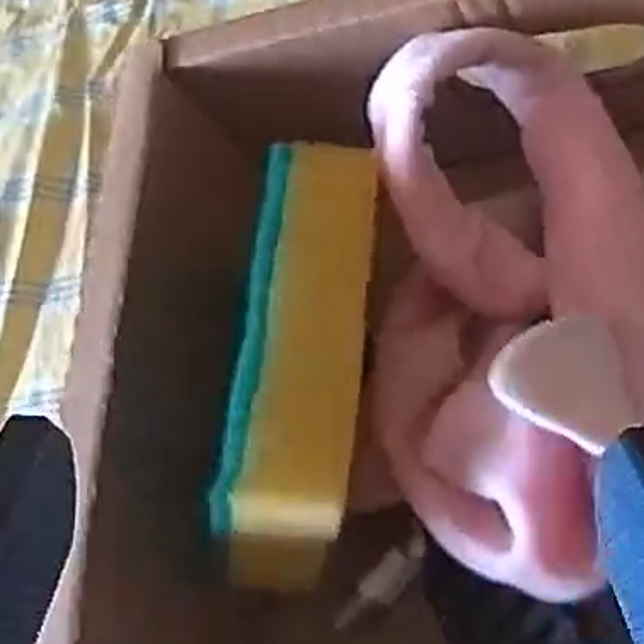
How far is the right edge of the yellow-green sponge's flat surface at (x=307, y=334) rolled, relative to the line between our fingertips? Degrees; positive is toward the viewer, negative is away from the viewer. -7
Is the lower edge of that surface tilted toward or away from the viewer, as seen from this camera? Toward.
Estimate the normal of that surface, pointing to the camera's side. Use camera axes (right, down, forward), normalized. [0.12, -0.51, -0.85]
